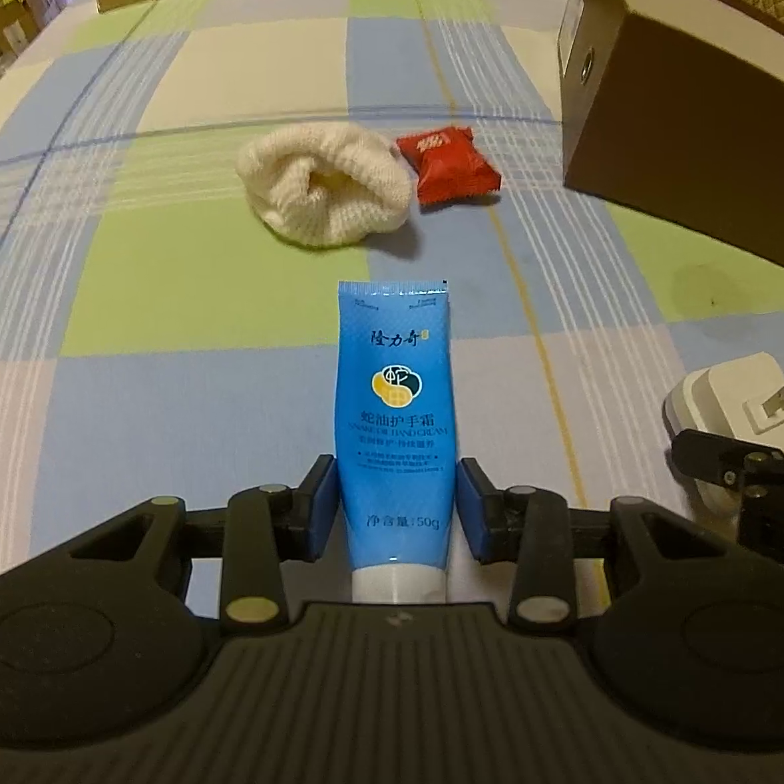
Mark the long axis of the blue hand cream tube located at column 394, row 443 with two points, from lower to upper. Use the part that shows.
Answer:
column 397, row 603 and column 392, row 281
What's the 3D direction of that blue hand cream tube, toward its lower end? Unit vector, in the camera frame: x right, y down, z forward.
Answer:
(0.01, 0.90, -0.43)
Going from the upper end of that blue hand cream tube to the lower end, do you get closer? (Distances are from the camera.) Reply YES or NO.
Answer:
YES
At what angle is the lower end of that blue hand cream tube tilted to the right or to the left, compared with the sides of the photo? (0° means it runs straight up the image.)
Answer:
1 deg right.
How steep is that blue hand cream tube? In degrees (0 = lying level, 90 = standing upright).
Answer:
0 deg.
